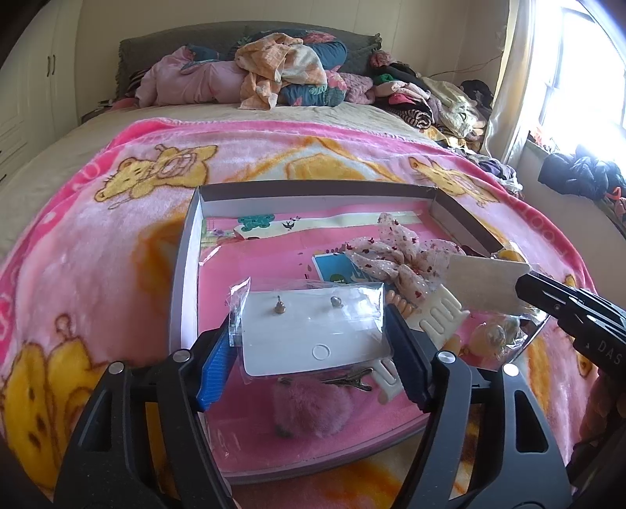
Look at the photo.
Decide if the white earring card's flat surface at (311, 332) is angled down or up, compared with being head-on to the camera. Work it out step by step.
Normal (right, down, forward): [0.12, -0.60, -0.79]
Result: Up.
